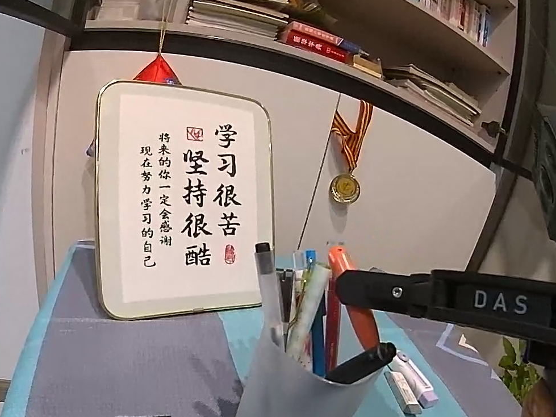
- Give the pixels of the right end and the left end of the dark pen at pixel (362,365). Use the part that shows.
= (396,348) and (327,381)
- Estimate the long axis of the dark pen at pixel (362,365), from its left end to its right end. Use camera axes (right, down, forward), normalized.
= (0.56, -0.65, -0.52)
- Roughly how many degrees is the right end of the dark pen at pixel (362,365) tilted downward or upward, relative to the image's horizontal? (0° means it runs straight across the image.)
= up by 25 degrees
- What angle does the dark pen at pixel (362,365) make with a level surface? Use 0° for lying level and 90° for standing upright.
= 60 degrees
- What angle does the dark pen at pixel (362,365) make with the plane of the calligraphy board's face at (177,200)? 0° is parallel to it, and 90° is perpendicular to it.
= 55 degrees
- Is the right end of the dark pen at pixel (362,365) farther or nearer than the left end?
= nearer
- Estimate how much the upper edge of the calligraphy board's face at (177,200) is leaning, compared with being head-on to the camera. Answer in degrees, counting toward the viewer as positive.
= -10
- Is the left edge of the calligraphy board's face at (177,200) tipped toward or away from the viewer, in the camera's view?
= toward
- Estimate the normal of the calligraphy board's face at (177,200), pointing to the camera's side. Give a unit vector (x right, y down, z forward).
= (0.61, -0.11, -0.79)
